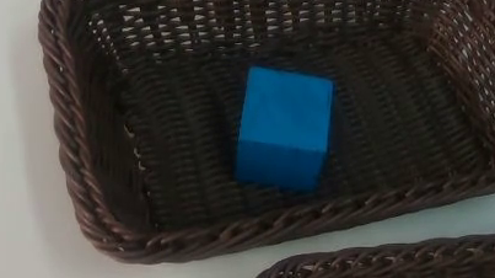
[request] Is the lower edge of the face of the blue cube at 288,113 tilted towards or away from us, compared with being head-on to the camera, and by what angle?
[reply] Towards by 32 degrees
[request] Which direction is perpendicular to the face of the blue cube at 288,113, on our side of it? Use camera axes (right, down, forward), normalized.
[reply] (0.07, -0.50, -0.86)
